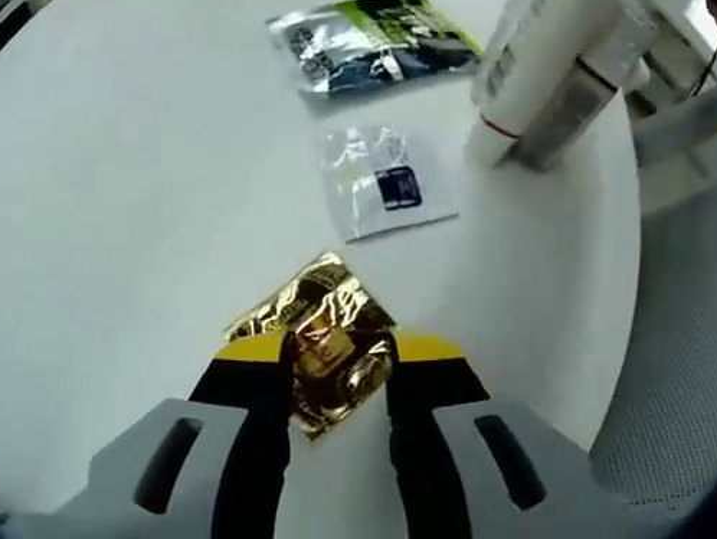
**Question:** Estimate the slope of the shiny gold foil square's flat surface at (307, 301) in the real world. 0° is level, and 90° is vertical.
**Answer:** 0°

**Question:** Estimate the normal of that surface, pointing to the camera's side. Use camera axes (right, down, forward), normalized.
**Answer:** (0.09, -0.21, -0.97)

